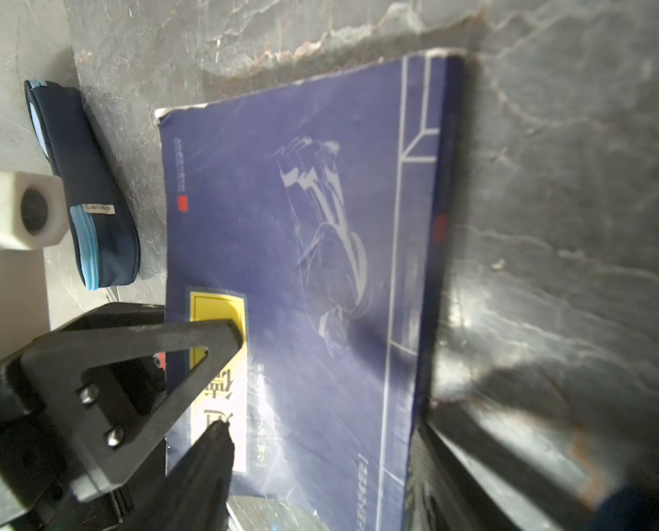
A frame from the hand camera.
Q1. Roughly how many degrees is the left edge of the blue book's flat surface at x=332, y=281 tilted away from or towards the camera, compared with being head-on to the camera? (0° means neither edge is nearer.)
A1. 39 deg away

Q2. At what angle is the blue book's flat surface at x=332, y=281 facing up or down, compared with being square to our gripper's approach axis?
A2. 8 deg up

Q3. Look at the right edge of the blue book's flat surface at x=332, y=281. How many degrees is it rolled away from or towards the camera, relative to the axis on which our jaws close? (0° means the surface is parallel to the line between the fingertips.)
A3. 40 deg towards

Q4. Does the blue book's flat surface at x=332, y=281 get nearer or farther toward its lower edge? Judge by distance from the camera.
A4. farther

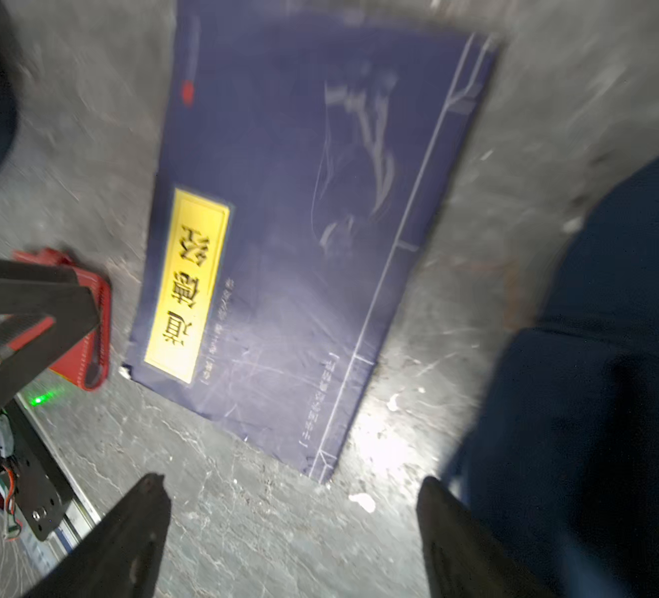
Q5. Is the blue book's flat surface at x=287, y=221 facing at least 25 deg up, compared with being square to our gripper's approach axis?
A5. no

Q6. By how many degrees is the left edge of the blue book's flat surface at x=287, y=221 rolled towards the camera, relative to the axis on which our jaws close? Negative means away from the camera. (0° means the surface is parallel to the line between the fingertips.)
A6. -19

